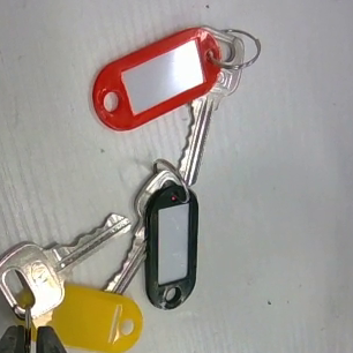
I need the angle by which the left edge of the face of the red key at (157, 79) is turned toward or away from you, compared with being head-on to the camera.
Toward by 32 deg.
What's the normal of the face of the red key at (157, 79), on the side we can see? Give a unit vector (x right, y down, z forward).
[0.57, 0.11, -0.81]
